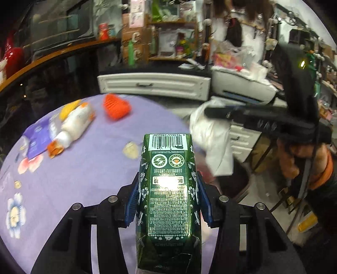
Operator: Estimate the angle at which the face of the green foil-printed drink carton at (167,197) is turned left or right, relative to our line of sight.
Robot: 0 degrees
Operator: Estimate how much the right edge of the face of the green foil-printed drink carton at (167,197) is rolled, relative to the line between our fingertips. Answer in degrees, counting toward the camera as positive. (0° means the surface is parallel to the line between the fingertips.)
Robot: 1
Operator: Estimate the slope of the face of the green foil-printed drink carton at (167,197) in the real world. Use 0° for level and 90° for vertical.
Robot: 10 degrees
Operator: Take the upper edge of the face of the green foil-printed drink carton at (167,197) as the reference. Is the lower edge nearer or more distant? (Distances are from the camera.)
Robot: nearer
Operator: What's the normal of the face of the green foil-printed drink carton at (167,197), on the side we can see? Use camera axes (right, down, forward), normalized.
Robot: [0.00, -0.61, -0.79]
